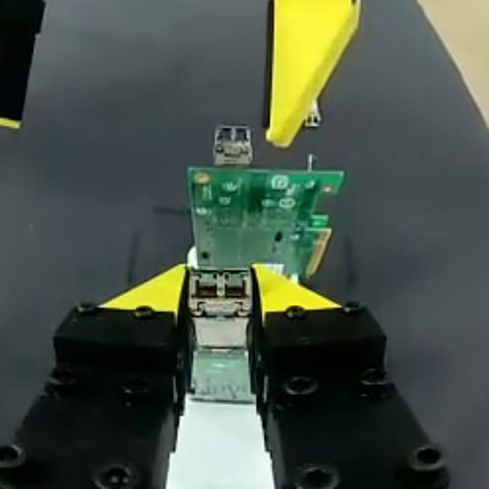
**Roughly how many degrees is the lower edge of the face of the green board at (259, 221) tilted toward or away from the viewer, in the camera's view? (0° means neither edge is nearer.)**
54 degrees away

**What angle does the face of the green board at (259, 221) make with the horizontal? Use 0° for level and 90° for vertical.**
87 degrees

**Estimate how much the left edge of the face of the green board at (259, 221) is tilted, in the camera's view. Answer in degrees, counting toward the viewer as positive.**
0

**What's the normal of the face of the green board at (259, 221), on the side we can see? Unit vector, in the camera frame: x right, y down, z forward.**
[-0.02, 0.84, -0.54]

